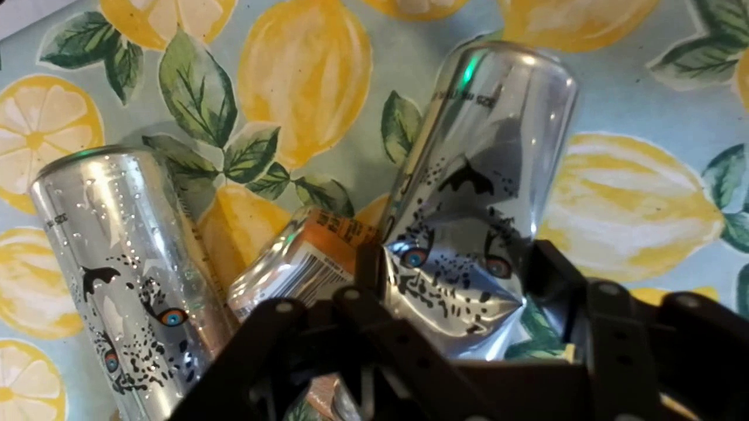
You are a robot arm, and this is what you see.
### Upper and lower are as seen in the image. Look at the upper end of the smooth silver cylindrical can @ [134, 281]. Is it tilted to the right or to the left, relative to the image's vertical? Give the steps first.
Ends: upper [81, 150]; lower [186, 408]
Result: Left

